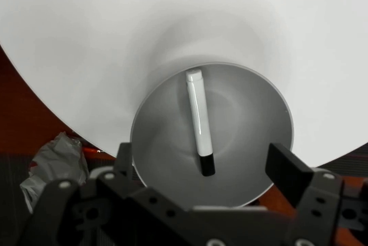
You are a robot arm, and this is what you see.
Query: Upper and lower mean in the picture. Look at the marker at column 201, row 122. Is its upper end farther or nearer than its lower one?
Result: nearer
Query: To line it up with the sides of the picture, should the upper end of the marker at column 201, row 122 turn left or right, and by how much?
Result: turn it right by 9 degrees
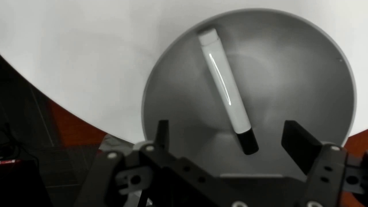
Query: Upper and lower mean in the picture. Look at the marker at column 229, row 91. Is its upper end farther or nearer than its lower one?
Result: nearer
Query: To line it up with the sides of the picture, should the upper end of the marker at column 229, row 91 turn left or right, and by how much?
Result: turn it right by 21 degrees
